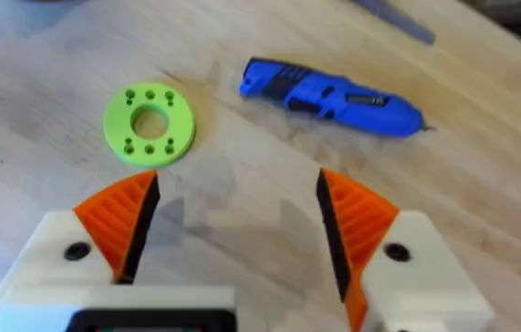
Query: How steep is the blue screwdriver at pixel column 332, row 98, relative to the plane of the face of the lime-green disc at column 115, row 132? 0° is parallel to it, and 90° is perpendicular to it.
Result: 4 deg
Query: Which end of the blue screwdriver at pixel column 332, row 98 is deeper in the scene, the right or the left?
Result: Right
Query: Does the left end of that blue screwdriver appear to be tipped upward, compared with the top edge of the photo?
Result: Yes
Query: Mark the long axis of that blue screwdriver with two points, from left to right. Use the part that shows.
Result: column 244, row 71 and column 430, row 128
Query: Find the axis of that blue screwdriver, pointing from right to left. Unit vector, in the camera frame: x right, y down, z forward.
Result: x=-0.95, y=-0.28, z=-0.13
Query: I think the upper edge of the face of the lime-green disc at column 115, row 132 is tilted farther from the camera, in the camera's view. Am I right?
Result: Yes
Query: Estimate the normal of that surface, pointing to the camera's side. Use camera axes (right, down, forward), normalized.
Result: x=0.25, y=-0.20, z=-0.95
